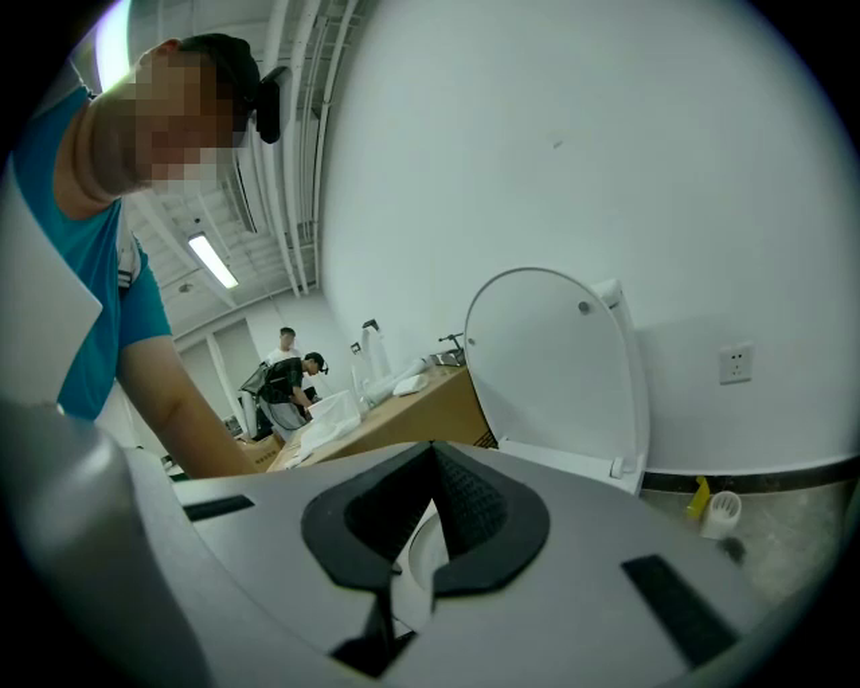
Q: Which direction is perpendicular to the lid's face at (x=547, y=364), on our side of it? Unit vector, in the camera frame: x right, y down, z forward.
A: x=-0.82, y=0.31, z=-0.48
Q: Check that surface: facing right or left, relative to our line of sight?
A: left
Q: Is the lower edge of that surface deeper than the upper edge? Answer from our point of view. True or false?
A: true
